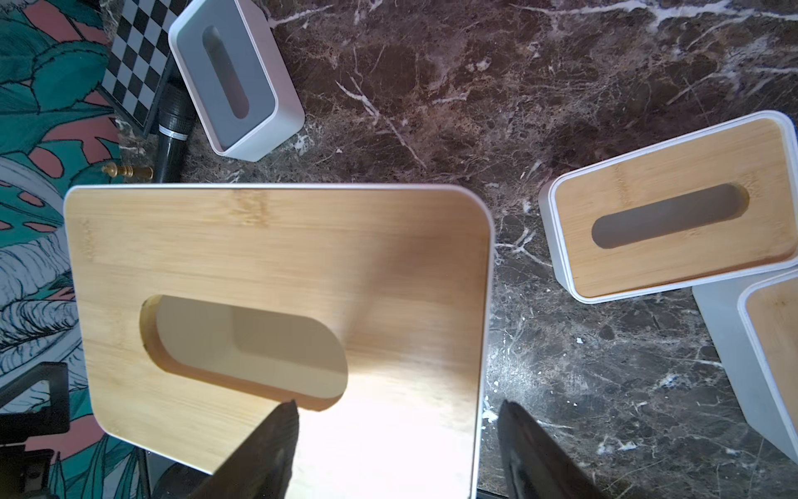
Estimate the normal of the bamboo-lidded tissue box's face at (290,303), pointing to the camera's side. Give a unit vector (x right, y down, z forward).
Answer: x=-0.29, y=0.11, z=-0.95
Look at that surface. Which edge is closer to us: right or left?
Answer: right
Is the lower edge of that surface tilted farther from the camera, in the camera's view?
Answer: yes
